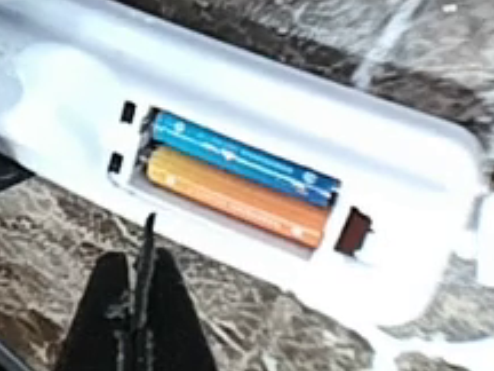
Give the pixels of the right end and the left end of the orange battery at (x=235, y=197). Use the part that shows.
(x=324, y=230) and (x=147, y=161)
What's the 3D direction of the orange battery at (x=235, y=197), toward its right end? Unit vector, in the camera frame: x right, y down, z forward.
[0.91, 0.36, -0.18]
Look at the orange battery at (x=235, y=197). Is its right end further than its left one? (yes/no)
no
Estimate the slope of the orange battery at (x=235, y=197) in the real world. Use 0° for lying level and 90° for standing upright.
0 degrees
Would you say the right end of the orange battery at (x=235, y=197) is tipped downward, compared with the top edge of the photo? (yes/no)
yes
